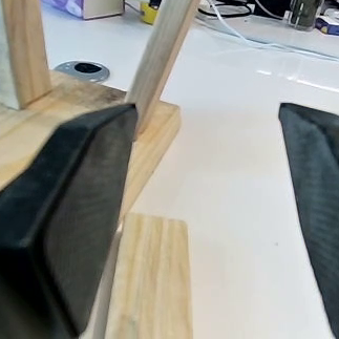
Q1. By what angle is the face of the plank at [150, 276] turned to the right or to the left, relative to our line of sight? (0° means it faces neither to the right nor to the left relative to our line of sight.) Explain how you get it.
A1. Normal (right, down, forward): x=0.10, y=-0.75, z=-0.65
Result: 4 deg to the right

